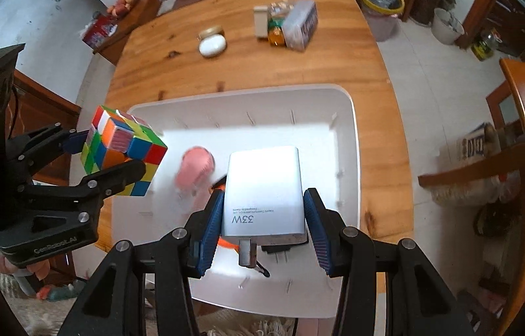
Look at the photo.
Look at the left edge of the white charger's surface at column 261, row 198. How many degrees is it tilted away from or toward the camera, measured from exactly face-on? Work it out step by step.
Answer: Normal (right, down, forward): [-0.16, -0.46, -0.87]
Result: Away by 10°.
